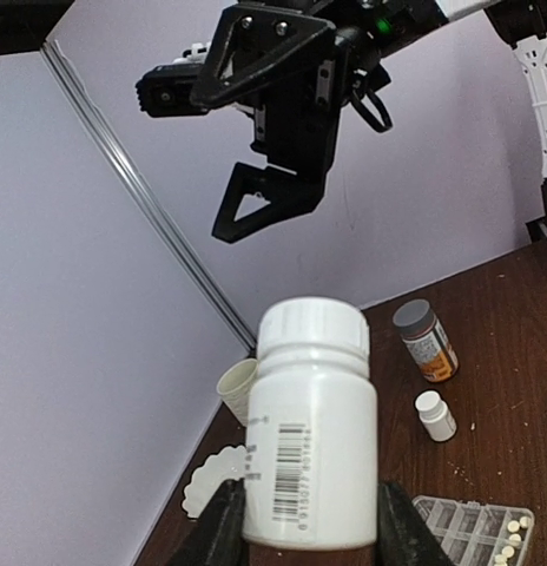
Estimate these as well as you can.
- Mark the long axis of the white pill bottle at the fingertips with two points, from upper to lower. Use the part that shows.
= (318, 297) and (307, 549)
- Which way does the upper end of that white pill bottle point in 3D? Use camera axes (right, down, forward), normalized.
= (0.09, -0.83, 0.55)
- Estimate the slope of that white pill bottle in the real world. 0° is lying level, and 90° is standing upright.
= 27 degrees
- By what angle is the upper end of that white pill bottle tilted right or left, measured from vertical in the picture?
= 2 degrees right
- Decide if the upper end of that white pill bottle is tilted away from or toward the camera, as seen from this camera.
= away
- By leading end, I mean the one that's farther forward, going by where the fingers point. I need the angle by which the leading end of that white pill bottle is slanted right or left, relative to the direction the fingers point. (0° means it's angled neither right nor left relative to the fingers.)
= 3 degrees right
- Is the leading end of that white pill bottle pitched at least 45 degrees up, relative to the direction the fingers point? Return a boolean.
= false
